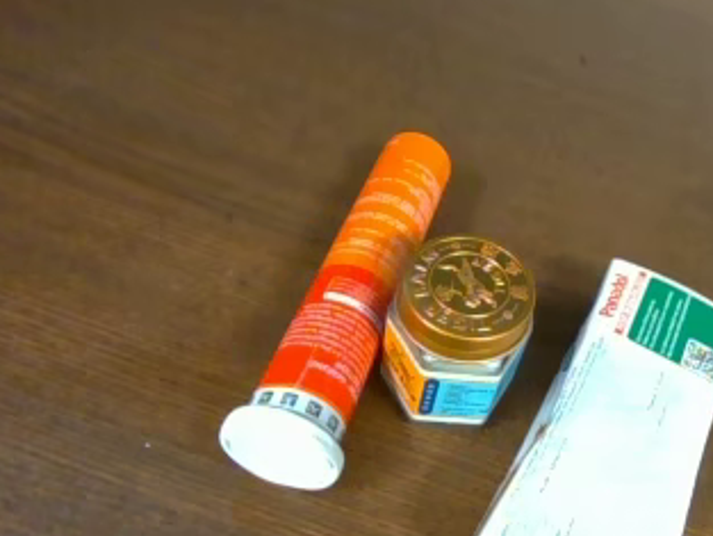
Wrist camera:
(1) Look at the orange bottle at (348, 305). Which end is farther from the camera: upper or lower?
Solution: Upper.
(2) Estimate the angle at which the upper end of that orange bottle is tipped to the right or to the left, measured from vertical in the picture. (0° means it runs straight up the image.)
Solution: Right by 25°.
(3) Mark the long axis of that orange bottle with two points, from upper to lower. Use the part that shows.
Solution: (426, 136) and (268, 480)
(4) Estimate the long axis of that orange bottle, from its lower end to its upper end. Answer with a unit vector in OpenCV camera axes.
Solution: x=0.32, y=-0.69, z=0.65
